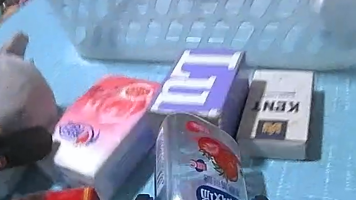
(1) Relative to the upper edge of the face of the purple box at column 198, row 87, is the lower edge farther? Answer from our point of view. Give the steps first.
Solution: Normal (right, down, forward): (-0.20, -0.77, -0.61)
Result: nope
